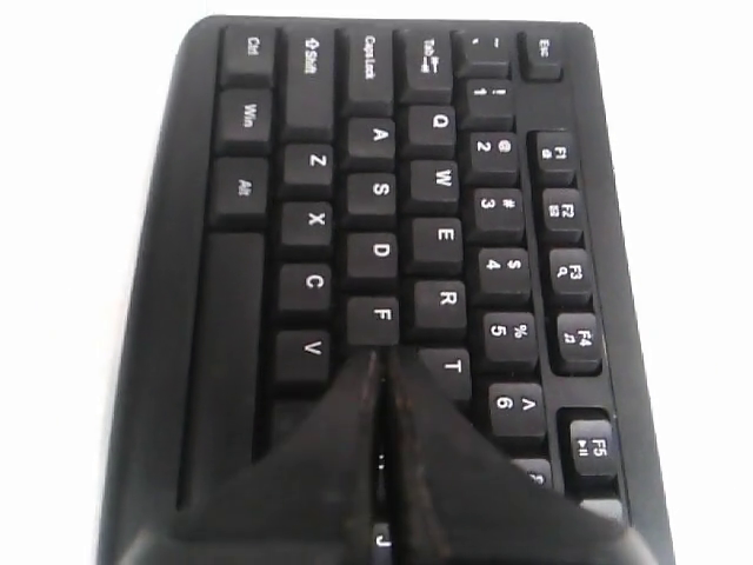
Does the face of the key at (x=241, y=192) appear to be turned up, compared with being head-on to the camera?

yes

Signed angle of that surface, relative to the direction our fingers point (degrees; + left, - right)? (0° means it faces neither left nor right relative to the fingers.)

3

